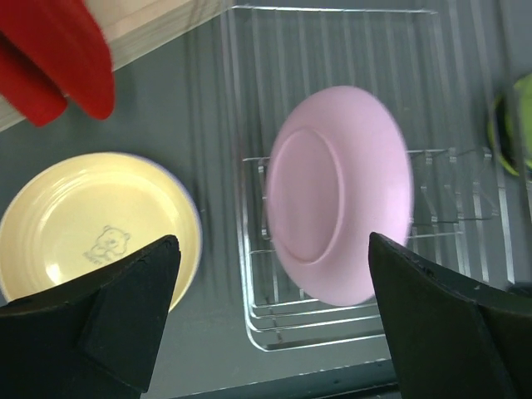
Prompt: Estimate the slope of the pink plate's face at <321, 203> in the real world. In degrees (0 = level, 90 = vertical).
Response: 69 deg

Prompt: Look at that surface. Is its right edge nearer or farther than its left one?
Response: Nearer

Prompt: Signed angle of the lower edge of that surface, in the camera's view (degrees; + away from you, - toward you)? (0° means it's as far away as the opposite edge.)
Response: 1

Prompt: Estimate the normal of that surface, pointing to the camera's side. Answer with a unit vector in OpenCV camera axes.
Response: x=-0.88, y=0.01, z=-0.47

